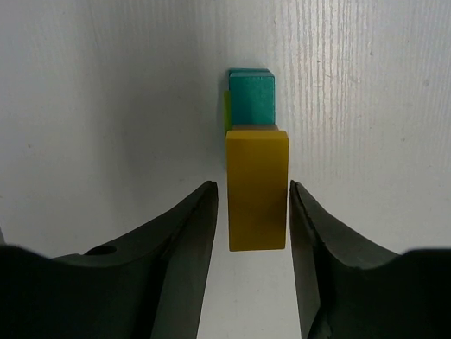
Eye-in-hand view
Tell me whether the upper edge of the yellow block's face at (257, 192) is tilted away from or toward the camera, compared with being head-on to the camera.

toward

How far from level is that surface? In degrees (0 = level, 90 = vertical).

2 degrees

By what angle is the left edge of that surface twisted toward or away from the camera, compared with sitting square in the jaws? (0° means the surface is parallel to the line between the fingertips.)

4 degrees toward

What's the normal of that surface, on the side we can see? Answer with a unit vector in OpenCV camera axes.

(-0.04, 0.35, -0.94)

